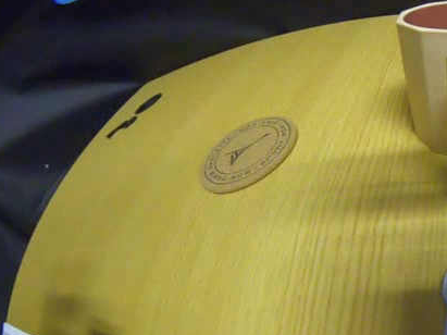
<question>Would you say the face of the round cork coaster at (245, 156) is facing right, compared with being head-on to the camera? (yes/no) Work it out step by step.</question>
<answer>Normal (right, down, forward): x=-0.52, y=-0.66, z=-0.54
Result: no</answer>
